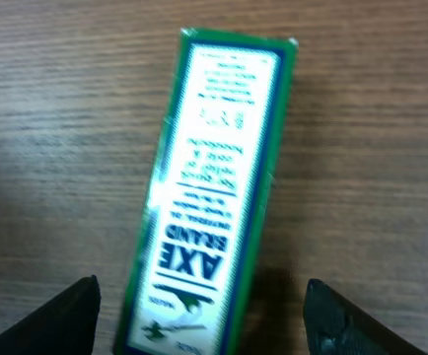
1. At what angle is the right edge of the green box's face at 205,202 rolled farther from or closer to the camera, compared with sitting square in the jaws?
closer to the camera by 11°
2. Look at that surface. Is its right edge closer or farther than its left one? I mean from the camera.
closer
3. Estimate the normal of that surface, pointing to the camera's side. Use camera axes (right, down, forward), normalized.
x=-0.16, y=-0.10, z=-0.98
